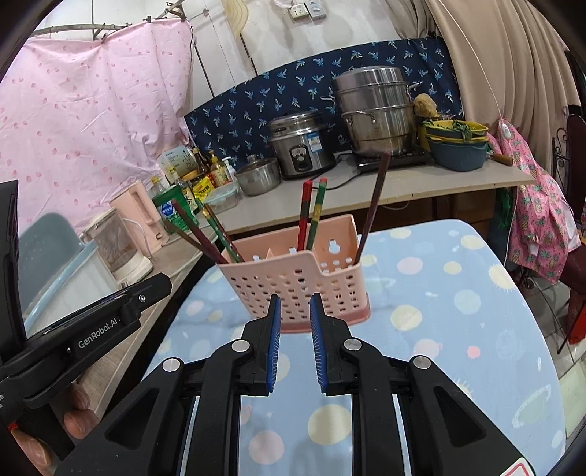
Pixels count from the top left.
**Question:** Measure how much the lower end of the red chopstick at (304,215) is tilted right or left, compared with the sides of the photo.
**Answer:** 6 degrees left.

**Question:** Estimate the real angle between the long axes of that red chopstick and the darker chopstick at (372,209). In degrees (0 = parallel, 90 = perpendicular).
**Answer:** 2 degrees.

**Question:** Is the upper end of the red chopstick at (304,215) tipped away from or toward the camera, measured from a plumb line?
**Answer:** Toward.

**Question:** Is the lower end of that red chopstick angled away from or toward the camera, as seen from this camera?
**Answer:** Away.

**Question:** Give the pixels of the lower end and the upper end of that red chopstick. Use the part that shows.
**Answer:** (300,251) and (308,179)

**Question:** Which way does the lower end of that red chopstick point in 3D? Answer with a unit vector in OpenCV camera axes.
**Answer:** (-0.07, 0.80, 0.59)

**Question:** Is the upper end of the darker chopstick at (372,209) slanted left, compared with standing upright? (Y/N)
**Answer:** N

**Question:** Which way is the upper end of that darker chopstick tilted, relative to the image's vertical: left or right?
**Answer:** Right.

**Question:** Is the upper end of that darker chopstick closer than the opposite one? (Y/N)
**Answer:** Y

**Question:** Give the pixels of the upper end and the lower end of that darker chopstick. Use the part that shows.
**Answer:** (387,152) and (355,265)

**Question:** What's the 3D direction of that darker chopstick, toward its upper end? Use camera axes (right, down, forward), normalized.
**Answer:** (0.06, -0.78, -0.62)

